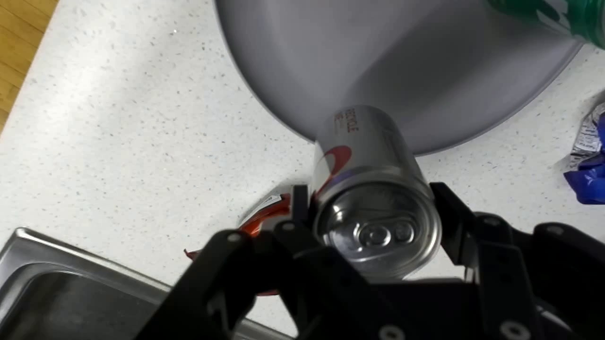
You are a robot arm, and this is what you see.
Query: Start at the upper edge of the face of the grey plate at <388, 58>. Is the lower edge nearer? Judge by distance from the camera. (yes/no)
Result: no
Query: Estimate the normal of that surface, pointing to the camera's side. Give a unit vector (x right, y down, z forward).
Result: x=0.02, y=0.56, z=-0.83
